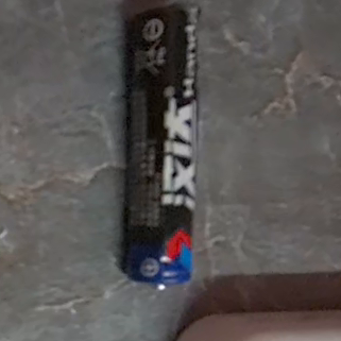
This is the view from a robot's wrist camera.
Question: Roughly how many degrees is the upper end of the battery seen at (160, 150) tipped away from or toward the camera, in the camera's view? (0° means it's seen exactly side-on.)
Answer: away by 2°

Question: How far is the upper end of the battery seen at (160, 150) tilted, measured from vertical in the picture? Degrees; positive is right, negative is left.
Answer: 0

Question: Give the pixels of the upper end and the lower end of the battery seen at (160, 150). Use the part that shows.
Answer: (160, 6) and (161, 286)

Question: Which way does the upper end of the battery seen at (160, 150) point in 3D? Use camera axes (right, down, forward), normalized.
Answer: [-0.04, -1.00, 0.02]

